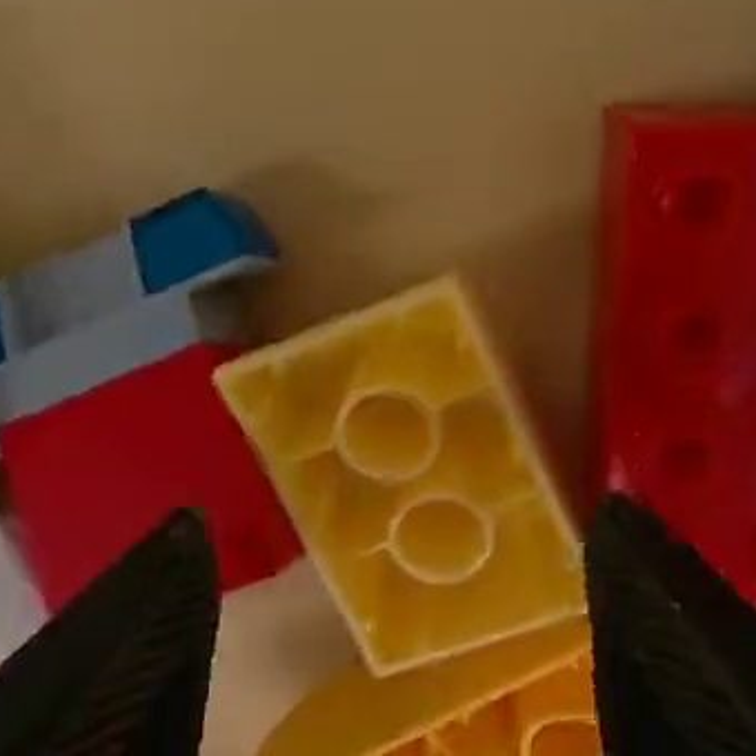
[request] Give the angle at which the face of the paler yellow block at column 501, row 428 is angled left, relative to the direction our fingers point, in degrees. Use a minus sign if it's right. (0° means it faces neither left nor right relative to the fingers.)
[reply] 2
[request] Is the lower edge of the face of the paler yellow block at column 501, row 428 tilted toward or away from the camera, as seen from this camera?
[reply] Away.
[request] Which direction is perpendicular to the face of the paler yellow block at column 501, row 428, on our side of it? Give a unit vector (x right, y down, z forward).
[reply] x=-0.06, y=0.33, z=-0.94
